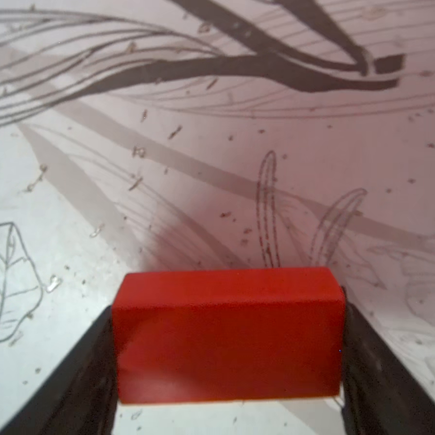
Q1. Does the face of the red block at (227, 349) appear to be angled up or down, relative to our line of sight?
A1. down

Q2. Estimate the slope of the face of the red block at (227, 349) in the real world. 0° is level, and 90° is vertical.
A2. 2 degrees

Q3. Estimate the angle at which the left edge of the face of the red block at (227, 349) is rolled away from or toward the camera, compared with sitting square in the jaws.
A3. toward by 2 degrees

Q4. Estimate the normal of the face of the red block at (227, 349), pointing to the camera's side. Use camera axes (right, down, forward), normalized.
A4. (-0.01, 0.36, -0.93)

